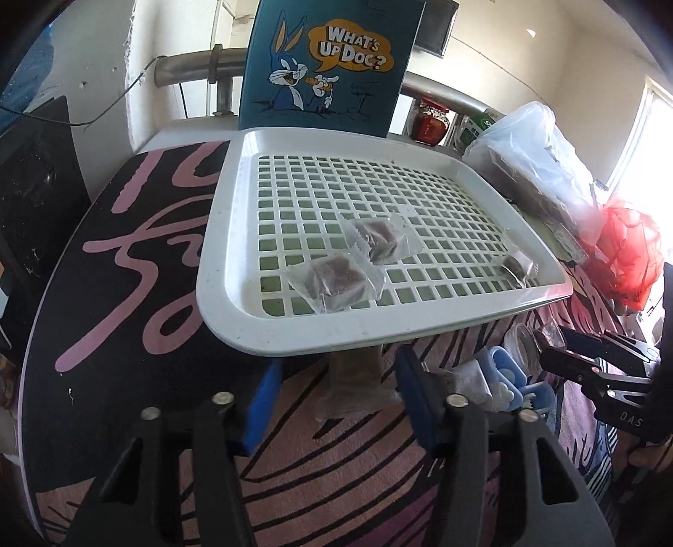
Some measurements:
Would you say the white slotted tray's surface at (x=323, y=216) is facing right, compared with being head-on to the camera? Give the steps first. Normal (right, down, forward): x=0.20, y=-0.66, z=-0.72
Result: yep
